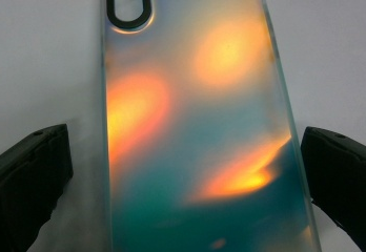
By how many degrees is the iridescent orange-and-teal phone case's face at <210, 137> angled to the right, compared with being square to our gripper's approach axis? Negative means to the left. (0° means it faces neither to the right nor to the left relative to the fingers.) -2
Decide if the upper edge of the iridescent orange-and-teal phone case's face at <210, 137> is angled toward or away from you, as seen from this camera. Away from me
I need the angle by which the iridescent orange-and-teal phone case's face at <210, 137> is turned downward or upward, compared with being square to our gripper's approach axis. Upward by 30°
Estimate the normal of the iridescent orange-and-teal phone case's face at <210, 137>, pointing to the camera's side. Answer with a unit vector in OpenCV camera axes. x=0.06, y=-0.21, z=-0.98
